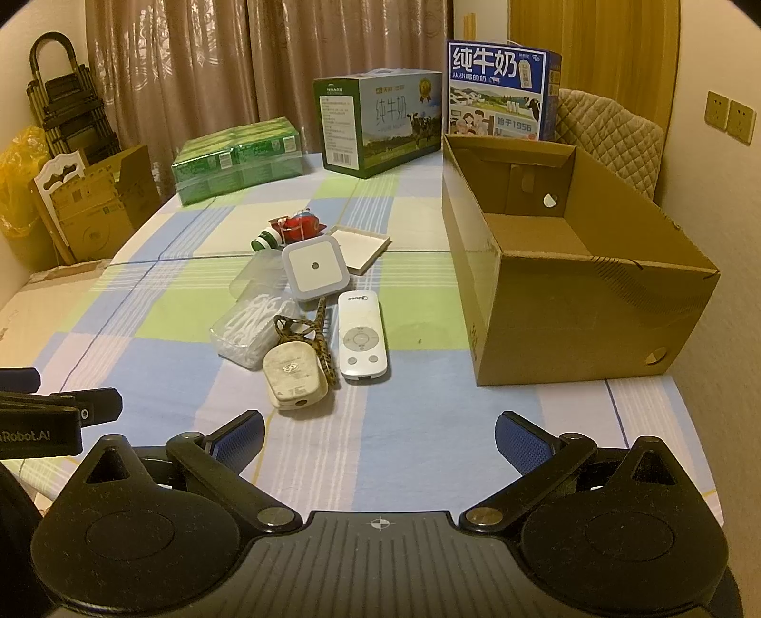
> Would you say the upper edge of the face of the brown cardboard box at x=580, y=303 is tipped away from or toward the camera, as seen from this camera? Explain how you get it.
Normal (right, down, forward): x=-0.05, y=0.65, z=-0.76
Result: toward
